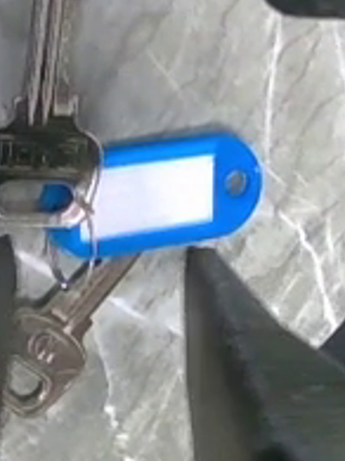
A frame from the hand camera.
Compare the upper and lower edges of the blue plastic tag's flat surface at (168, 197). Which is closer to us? upper
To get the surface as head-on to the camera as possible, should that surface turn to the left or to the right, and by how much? turn it 30° left
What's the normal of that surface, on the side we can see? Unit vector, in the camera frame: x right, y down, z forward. (0.48, 0.32, -0.82)
